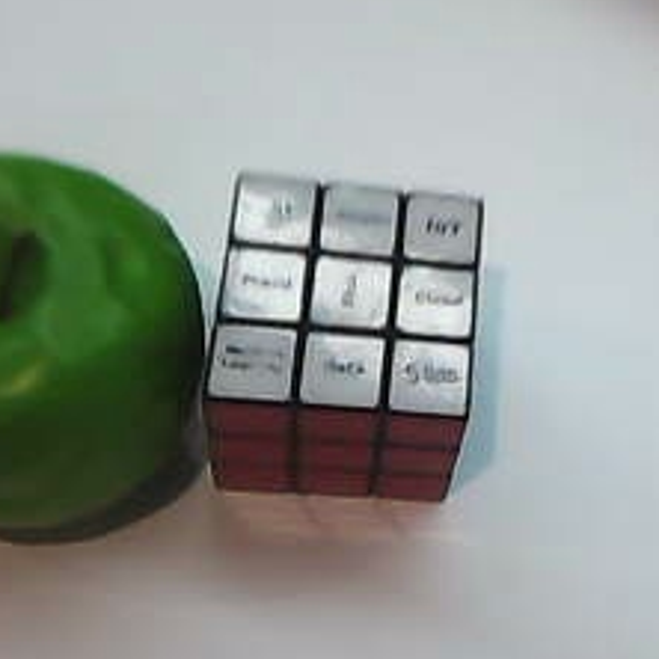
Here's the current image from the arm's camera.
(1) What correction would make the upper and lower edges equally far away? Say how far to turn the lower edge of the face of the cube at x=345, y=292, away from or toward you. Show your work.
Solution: Normal (right, down, forward): [0.02, -0.40, -0.92]
Result: Turn it away from me by 25°
